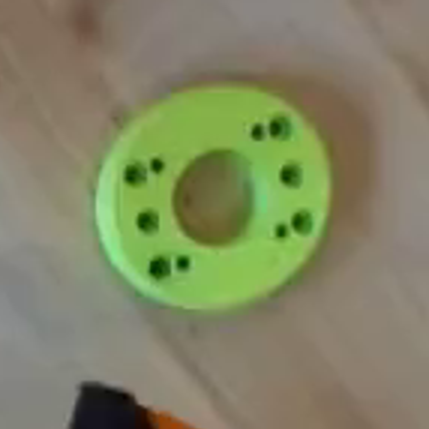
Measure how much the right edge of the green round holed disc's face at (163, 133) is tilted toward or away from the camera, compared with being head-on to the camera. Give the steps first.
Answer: Normal (right, down, forward): x=0.33, y=-0.02, z=-0.94
Result: 17 deg away
